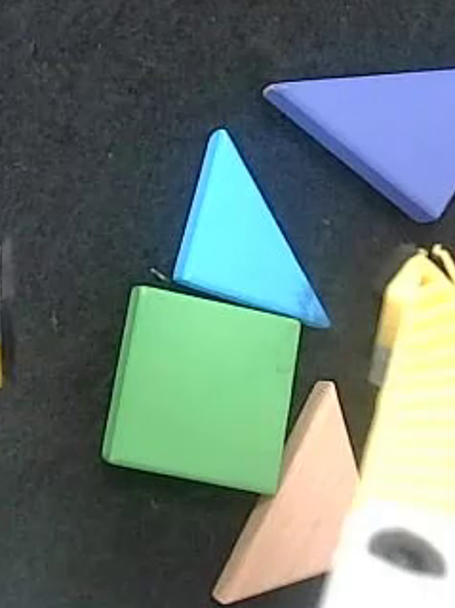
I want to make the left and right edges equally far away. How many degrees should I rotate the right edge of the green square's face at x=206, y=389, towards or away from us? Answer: Turn it 18° towards us.
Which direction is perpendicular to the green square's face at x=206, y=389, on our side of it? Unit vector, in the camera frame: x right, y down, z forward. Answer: x=0.34, y=-0.02, z=-0.94
